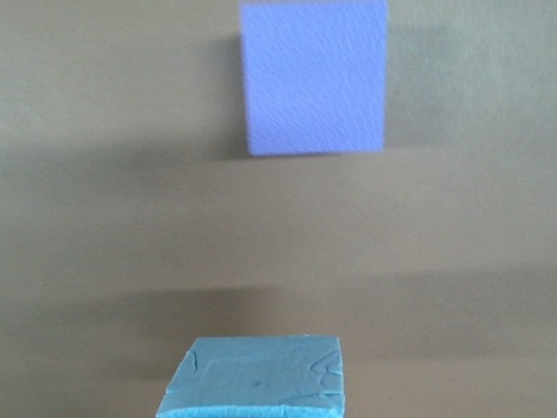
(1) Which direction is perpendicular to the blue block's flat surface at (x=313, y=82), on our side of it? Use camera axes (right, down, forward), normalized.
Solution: (-0.04, 0.21, -0.98)
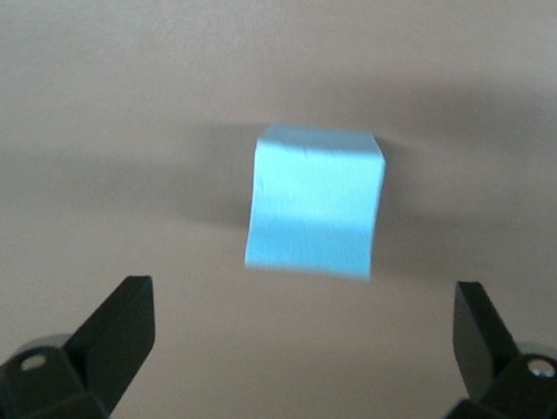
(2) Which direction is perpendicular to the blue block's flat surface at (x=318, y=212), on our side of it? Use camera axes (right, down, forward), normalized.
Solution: (-0.07, 0.30, -0.95)
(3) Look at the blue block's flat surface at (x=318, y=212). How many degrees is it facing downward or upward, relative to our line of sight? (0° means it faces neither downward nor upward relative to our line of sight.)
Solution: down by 18°
